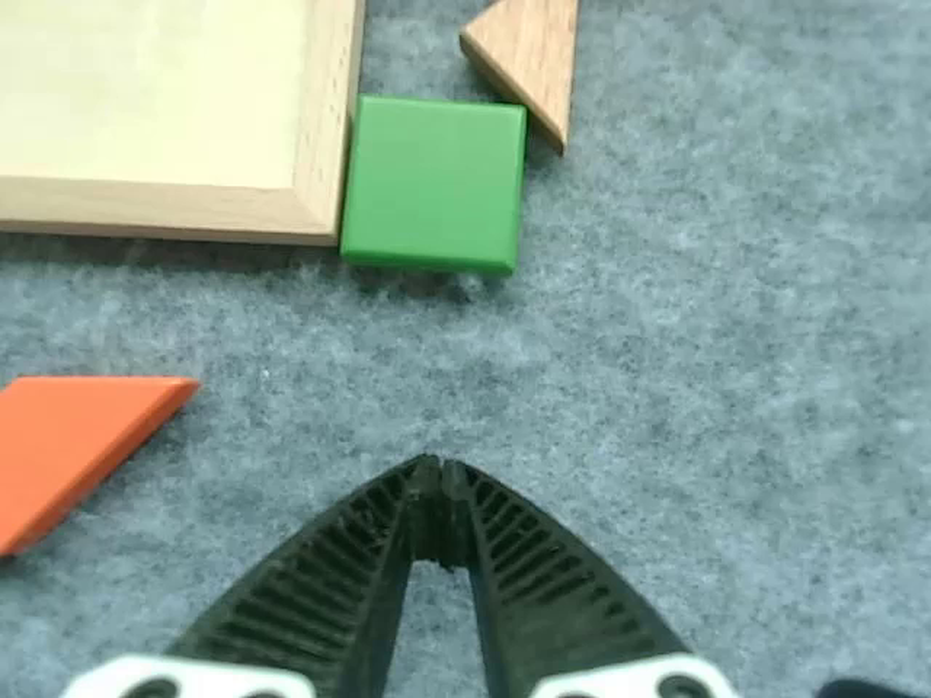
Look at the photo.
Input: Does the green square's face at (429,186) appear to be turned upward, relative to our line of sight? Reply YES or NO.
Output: YES
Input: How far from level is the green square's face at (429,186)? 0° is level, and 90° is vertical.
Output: 1°
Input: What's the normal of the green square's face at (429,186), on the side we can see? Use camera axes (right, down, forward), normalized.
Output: (-0.05, -0.15, -0.99)
